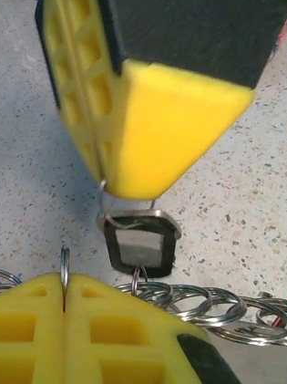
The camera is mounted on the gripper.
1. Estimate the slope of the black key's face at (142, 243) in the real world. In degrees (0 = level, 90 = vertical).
86°
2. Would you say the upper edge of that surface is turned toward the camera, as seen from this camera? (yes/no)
Yes
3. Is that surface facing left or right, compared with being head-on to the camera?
Left
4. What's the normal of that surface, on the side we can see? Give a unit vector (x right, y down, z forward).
[-0.11, 0.77, -0.62]
